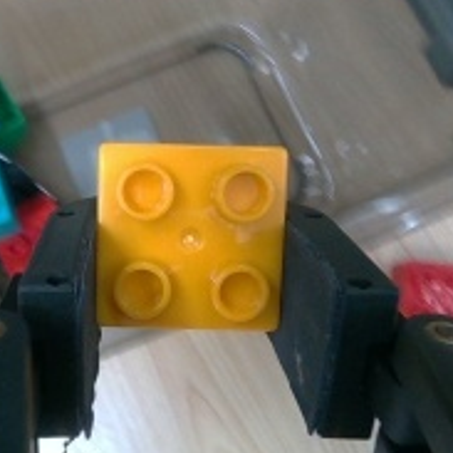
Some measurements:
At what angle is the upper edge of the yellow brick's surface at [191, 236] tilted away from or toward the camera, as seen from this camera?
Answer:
toward by 6°
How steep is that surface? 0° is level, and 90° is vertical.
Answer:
16°
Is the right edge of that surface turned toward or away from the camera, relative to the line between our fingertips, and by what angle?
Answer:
toward by 3°
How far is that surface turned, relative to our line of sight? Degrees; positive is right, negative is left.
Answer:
4
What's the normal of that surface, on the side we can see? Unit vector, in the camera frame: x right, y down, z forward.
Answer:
x=0.12, y=0.09, z=-0.99
